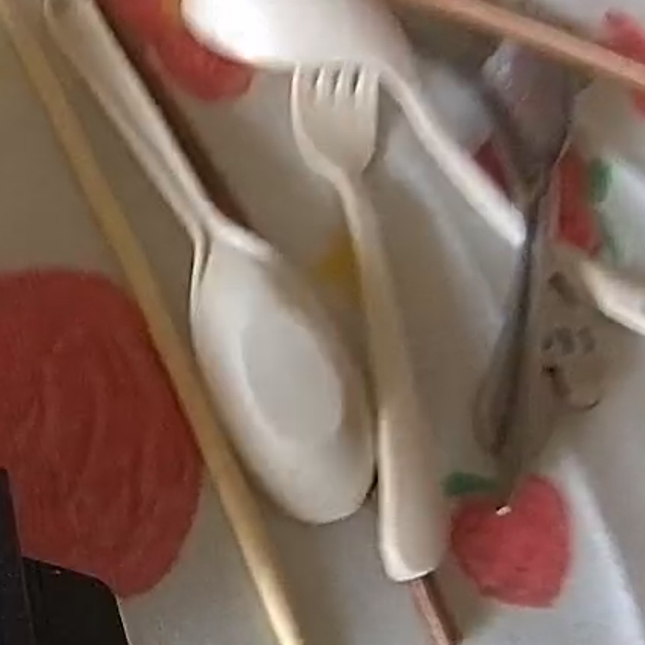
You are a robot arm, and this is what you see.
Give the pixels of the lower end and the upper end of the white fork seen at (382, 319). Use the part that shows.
(424, 579) and (317, 64)
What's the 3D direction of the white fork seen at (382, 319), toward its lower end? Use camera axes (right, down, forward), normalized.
(0.15, 0.83, -0.54)
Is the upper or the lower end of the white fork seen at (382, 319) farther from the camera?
Upper
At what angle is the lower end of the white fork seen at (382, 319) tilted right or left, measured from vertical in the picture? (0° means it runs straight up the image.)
Right by 12 deg
